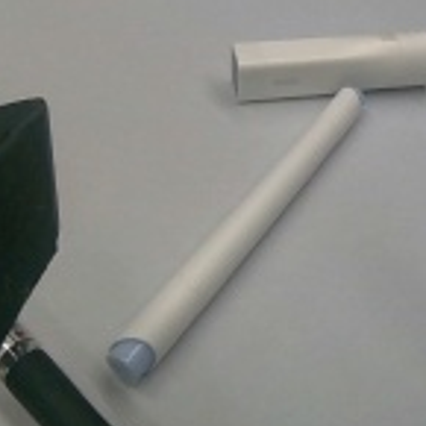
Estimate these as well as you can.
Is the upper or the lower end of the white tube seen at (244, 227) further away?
The upper end
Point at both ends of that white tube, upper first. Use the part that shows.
(360, 92) and (118, 374)
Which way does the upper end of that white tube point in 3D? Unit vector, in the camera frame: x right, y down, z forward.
(0.56, -0.59, 0.59)
